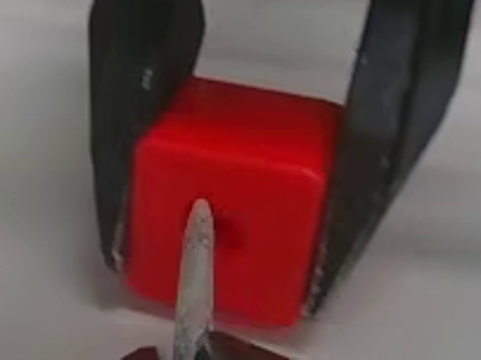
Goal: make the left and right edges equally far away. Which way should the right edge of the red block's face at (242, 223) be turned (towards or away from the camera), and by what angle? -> turn it away from the camera by 13°
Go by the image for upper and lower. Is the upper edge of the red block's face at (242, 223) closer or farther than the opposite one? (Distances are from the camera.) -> closer
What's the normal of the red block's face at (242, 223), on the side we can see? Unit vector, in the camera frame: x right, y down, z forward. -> x=-0.20, y=0.39, z=-0.90
